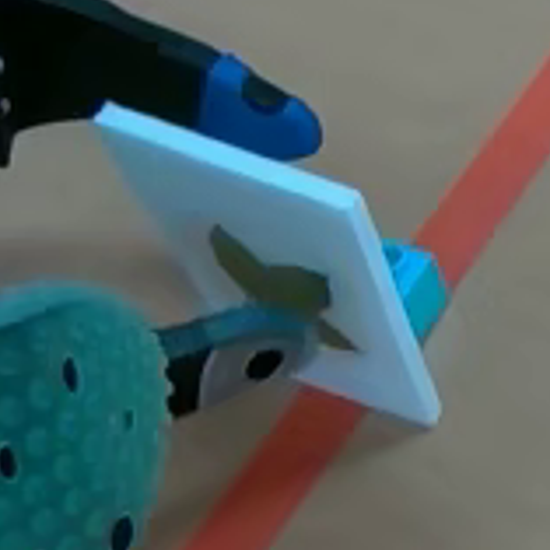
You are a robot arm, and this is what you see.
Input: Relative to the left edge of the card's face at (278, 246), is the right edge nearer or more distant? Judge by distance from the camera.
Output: Nearer.
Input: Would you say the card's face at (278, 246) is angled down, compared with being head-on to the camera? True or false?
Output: True.
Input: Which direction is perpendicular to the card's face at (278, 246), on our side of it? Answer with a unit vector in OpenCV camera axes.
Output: [-0.53, 0.74, -0.41]
